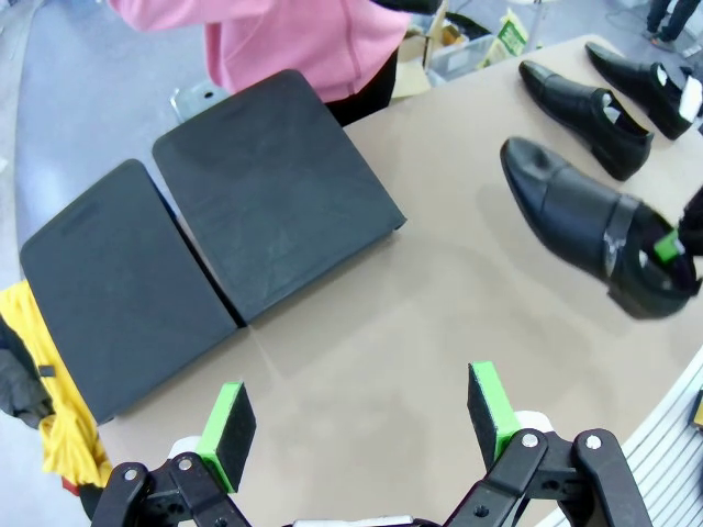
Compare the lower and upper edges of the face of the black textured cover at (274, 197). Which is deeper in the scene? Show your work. Normal (right, down, forward): (0.10, -0.18, -0.98)
Result: The upper edge.
